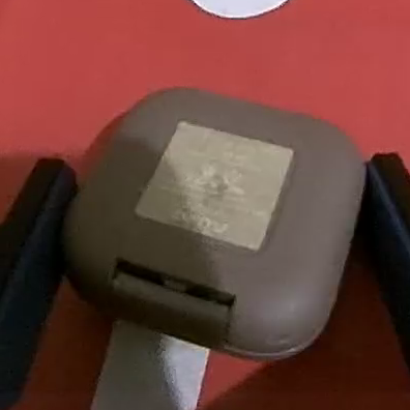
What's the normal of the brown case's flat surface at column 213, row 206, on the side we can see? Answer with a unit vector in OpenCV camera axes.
(-0.06, -0.50, -0.86)

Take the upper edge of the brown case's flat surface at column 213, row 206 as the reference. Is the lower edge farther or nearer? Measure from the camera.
Nearer

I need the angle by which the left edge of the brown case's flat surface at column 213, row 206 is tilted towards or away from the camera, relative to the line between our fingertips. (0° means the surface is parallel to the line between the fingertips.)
3 degrees away from the camera

